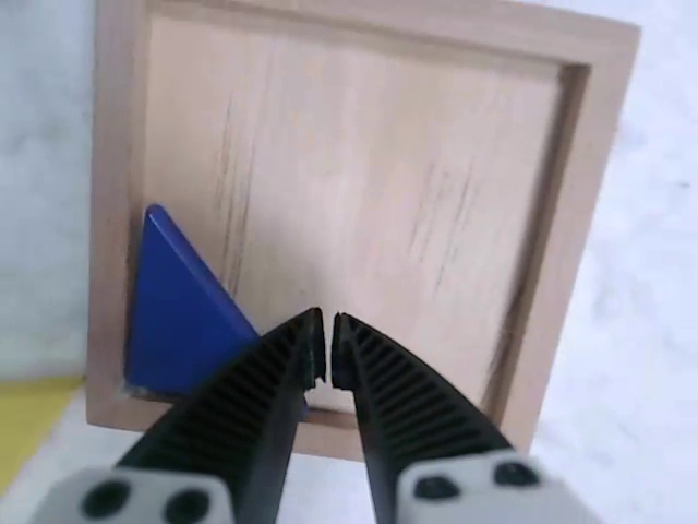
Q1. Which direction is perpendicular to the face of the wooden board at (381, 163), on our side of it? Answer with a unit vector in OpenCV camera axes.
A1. x=-0.02, y=0.20, z=-0.98

